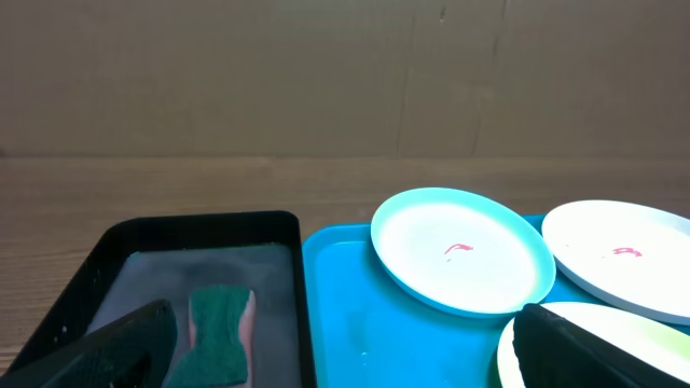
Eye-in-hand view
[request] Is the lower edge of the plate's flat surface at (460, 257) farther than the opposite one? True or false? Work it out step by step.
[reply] Normal (right, down, forward): x=0.04, y=-0.83, z=-0.55
Result: false
